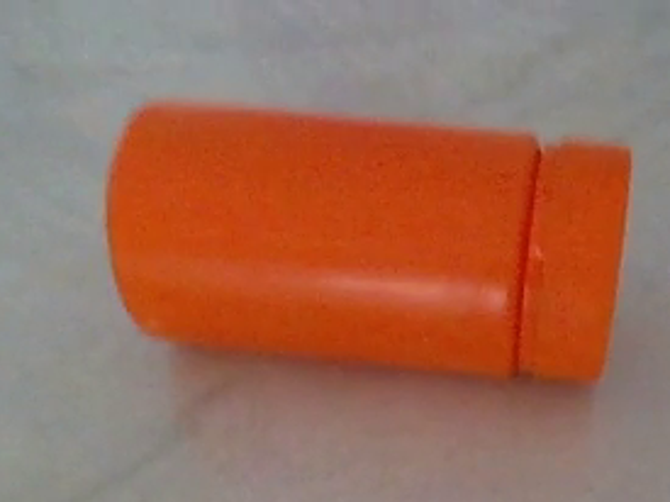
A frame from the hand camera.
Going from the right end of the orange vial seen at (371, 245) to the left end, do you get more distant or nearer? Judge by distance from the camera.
more distant
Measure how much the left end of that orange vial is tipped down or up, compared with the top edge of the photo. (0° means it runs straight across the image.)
up by 7 degrees
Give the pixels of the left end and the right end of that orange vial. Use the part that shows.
(108, 212) and (618, 277)
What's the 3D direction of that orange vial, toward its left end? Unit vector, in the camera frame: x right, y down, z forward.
(-0.96, -0.10, 0.27)
